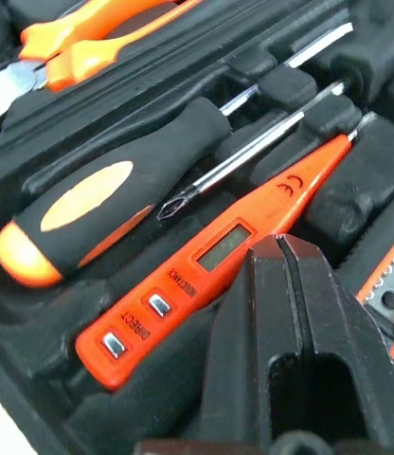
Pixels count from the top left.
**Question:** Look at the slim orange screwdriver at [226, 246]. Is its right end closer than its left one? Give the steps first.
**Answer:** Ends: right [357, 133]; left [86, 367]
Axis, left to right (right, down, forward): x=0.74, y=-0.61, z=0.28
Result: no

